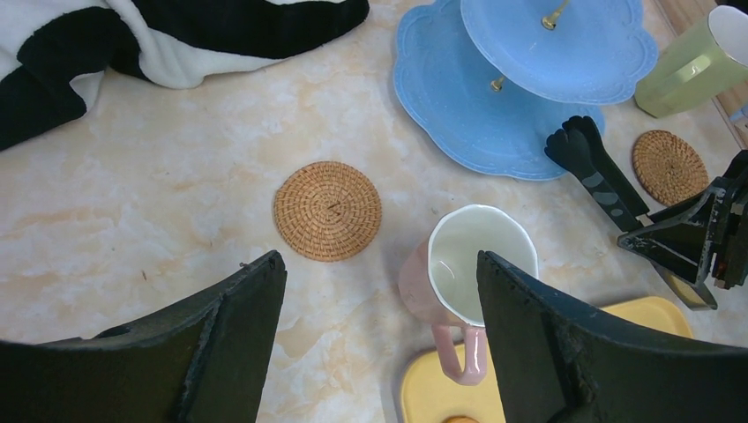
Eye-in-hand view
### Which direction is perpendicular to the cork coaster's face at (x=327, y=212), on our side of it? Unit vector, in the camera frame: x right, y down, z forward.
(0.19, -0.32, -0.93)

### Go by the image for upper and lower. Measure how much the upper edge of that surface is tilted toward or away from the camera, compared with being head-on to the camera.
away from the camera by 19°

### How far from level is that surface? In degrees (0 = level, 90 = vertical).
0°

